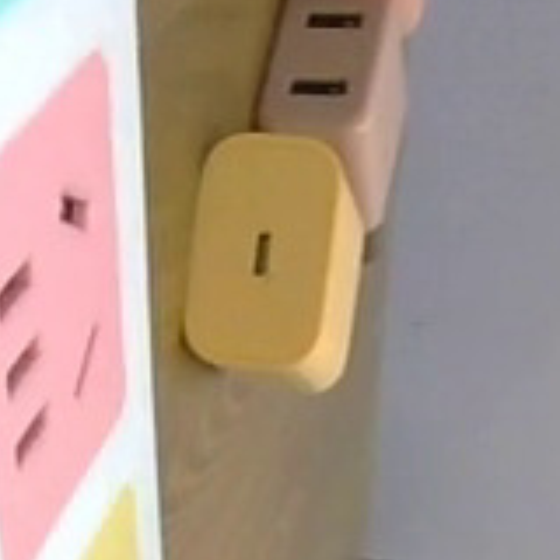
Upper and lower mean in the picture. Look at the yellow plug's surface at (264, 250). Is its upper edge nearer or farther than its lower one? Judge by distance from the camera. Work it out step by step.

Normal (right, down, forward): x=-0.17, y=-0.20, z=-0.96
Result: Farther

